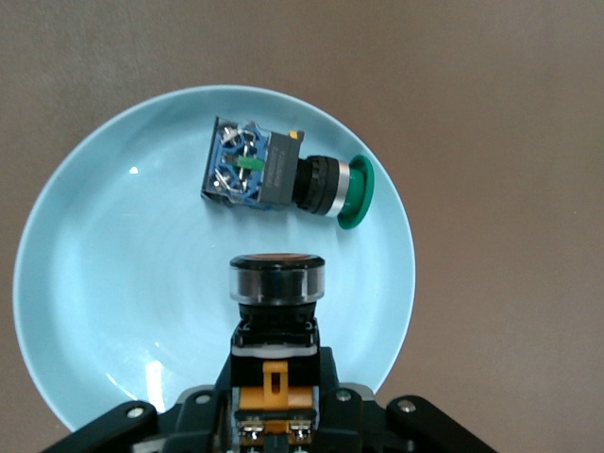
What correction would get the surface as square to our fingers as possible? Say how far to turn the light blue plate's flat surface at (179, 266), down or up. turn it 3° down
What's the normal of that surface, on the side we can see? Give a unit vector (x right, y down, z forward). (0.31, 0.01, -0.95)
